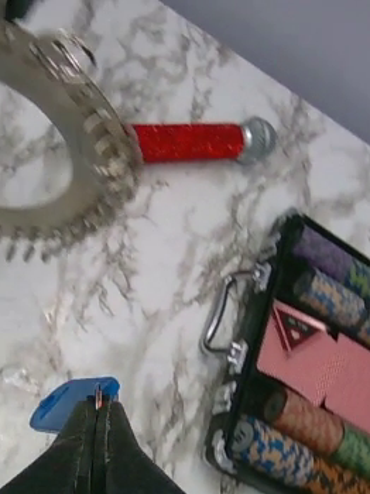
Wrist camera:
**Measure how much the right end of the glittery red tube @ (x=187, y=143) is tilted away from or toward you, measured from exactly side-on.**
33° away

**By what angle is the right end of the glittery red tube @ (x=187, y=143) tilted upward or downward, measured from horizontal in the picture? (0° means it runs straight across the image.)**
1° up

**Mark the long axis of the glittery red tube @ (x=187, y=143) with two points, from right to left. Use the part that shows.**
(x=243, y=142) and (x=132, y=144)

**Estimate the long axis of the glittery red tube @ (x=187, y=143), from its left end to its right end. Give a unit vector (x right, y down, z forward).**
[0.84, -0.09, 0.53]

